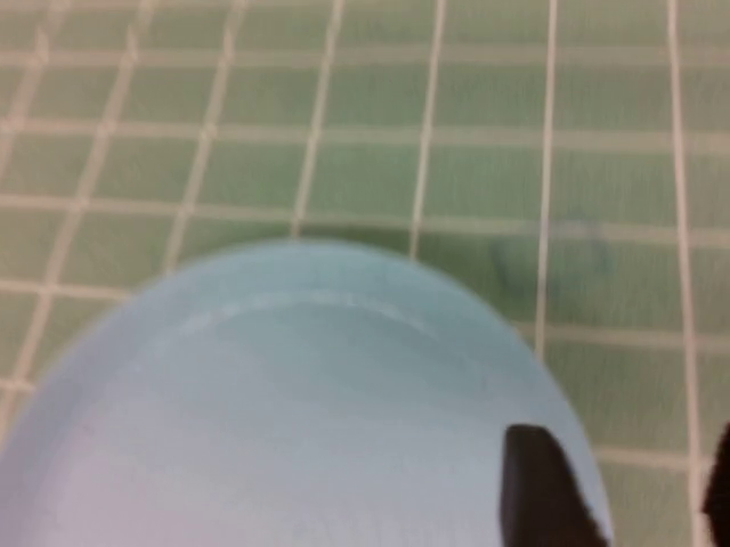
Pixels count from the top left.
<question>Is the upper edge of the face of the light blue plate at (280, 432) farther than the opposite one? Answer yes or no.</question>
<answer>yes</answer>
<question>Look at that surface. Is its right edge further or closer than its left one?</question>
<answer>closer</answer>
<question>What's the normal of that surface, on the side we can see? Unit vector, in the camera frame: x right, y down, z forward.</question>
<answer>x=-0.12, y=-0.40, z=-0.91</answer>
